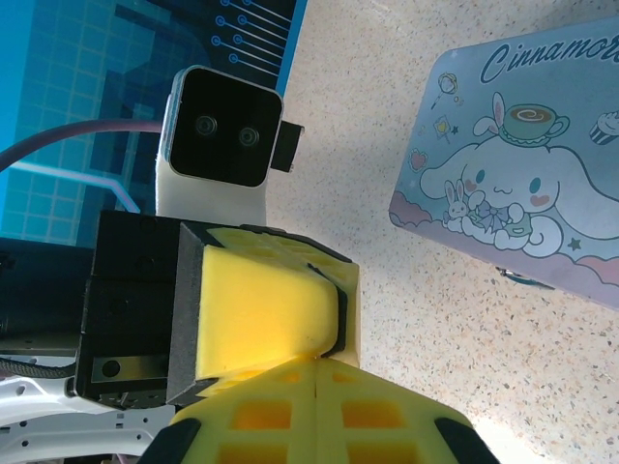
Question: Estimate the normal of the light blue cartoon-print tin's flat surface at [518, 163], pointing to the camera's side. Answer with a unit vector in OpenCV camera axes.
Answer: [-0.86, -0.15, -0.48]

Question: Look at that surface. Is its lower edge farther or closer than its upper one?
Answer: closer

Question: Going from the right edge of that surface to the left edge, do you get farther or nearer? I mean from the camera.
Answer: farther

